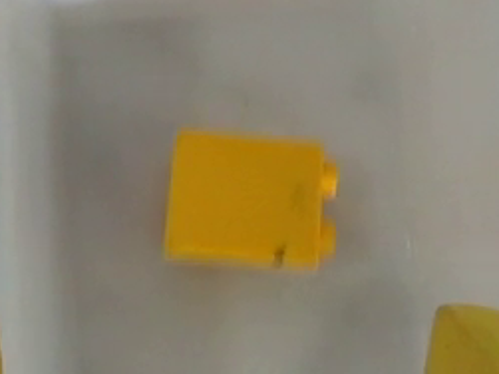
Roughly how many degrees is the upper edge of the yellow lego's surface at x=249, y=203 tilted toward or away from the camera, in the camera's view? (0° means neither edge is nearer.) 5° away from the camera
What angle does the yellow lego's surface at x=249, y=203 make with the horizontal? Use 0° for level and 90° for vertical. 3°
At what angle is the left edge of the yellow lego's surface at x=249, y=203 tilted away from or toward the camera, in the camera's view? 7° toward the camera
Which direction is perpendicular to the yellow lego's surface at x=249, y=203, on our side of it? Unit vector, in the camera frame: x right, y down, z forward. x=0.12, y=-0.10, z=-0.99
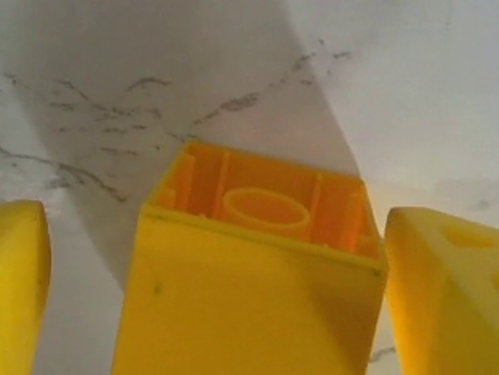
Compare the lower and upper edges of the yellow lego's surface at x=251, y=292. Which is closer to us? the upper edge
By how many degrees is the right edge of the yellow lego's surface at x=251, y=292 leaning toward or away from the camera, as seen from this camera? 5° toward the camera
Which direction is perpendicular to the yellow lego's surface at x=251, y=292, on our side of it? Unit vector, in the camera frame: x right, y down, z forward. x=-0.08, y=0.28, z=-0.96
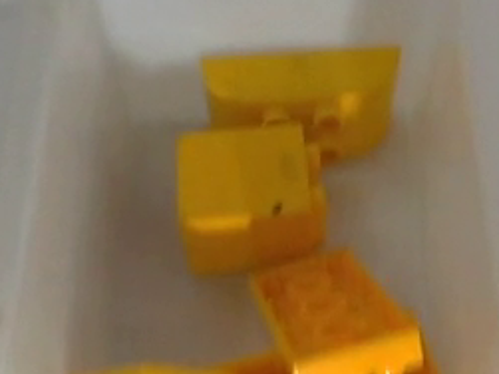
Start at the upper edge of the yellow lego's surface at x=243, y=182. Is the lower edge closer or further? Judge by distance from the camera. closer
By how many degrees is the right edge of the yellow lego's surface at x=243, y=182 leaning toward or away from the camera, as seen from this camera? 4° toward the camera
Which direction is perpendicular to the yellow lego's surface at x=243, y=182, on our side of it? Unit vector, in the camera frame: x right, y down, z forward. x=-0.06, y=-0.54, z=-0.84
